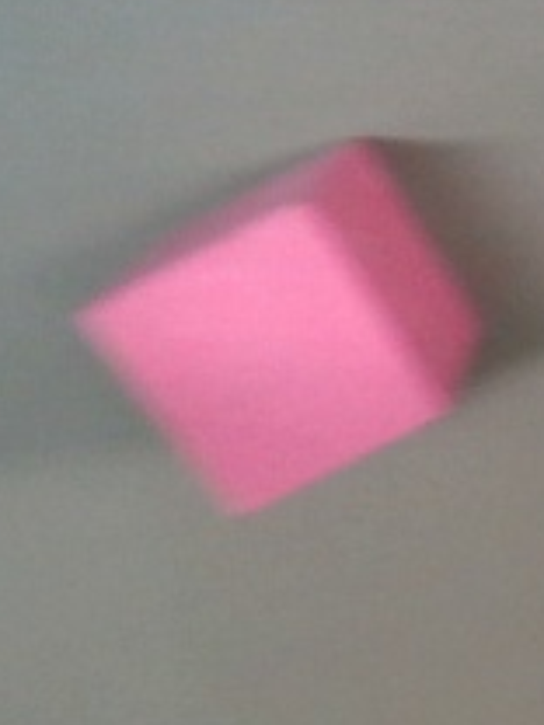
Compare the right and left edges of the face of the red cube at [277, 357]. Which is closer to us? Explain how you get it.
Normal (right, down, forward): x=-0.28, y=0.37, z=-0.88
Result: Right.
